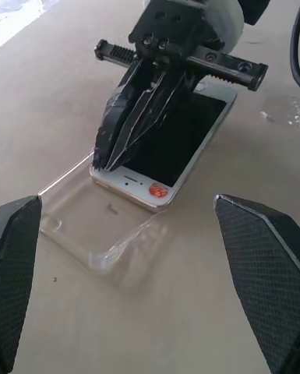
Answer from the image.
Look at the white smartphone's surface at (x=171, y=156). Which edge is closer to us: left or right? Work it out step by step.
Normal (right, down, forward): x=0.16, y=-0.55, z=-0.82
Result: The left edge.

